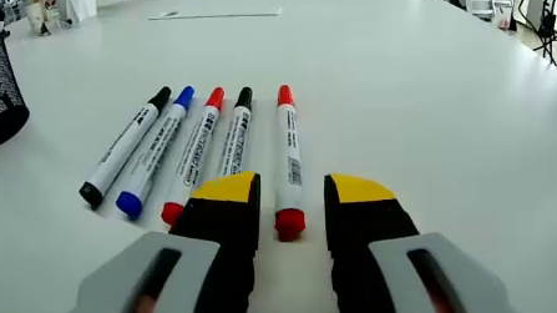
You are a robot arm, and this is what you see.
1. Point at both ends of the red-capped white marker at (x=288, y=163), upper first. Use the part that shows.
(x=286, y=85) and (x=290, y=241)
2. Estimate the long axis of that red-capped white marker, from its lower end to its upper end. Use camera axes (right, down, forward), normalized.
(0.02, -0.70, 0.72)
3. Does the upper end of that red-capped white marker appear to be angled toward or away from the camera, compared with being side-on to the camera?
Away
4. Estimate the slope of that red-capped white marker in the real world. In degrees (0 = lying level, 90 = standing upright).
1°
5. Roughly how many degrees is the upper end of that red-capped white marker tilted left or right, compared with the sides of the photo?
Left by 1°
